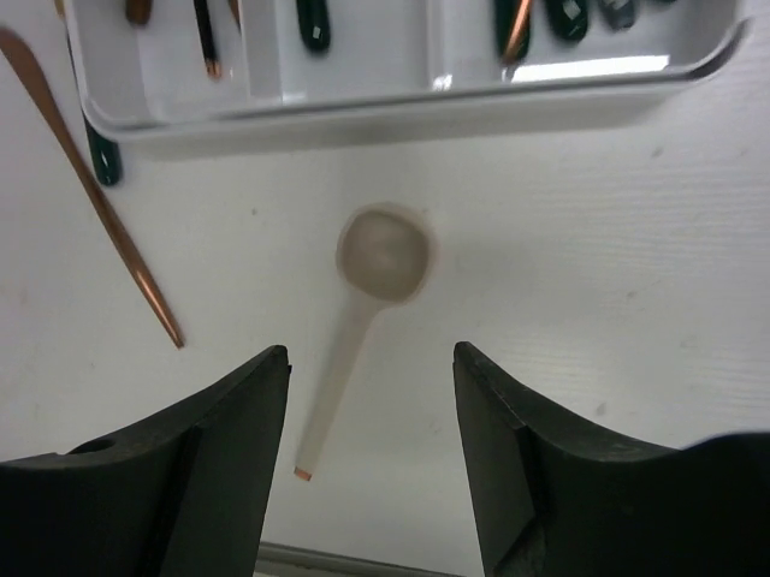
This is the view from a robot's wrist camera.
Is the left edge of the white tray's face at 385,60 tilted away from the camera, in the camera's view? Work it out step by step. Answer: Normal (right, down, forward): x=-0.25, y=0.23, z=-0.94
Result: yes
